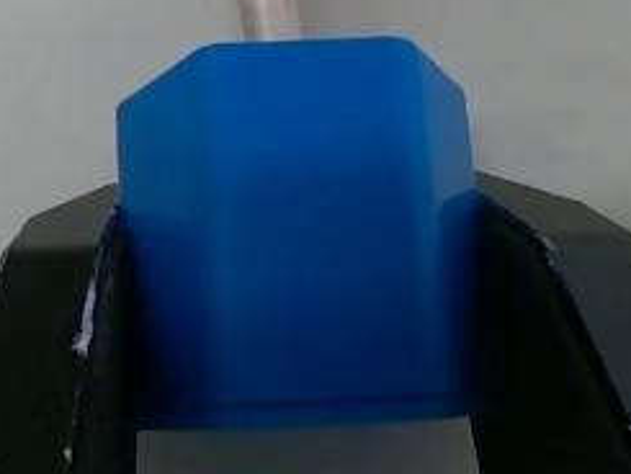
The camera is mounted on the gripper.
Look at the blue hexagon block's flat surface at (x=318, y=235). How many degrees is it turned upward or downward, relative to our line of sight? Up by 9 degrees.
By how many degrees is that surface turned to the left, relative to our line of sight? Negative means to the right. -4
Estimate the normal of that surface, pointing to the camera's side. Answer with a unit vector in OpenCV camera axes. [0.07, -0.16, -0.99]
